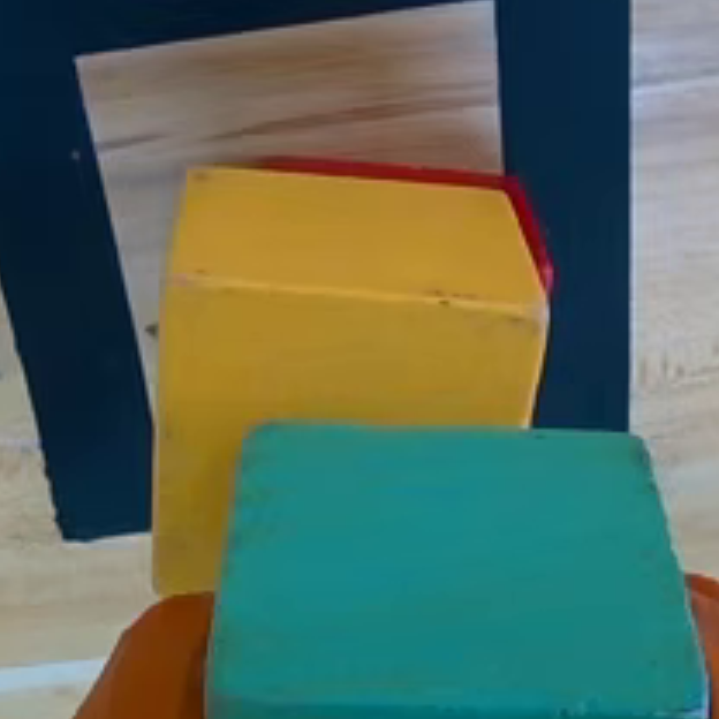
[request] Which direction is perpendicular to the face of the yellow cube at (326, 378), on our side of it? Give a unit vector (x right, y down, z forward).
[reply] (0.03, 0.40, -0.91)
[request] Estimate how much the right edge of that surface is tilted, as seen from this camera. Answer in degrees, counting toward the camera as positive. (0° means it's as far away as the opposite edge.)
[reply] 0
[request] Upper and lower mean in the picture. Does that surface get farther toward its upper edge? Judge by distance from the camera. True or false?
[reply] False.
